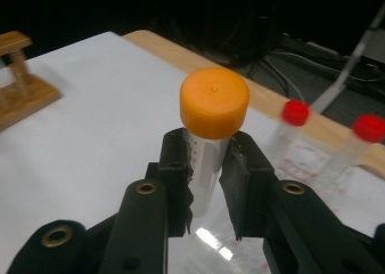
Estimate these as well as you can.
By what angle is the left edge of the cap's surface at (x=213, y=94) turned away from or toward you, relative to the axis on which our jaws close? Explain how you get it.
Normal (right, down, forward): x=-0.01, y=-0.48, z=-0.88
Line between the fingertips: x=1.00, y=0.01, z=0.05
Result: 3 degrees away
